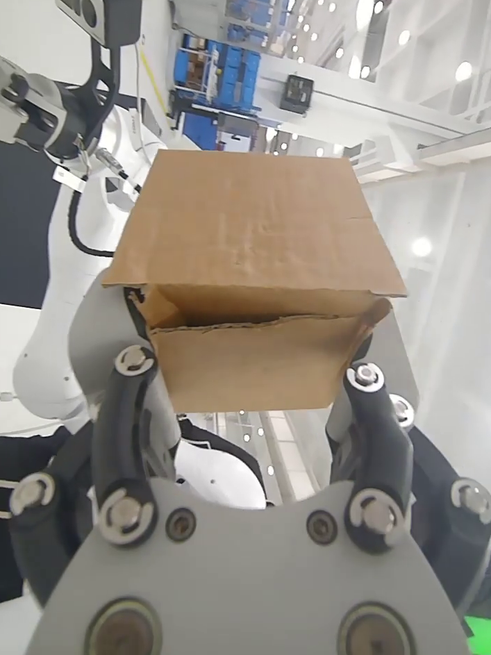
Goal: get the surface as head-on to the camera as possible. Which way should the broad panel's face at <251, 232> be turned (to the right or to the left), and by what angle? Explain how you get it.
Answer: Normal (right, down, forward): (0.02, -0.56, -0.83)
Result: Turn it left by 3 degrees.
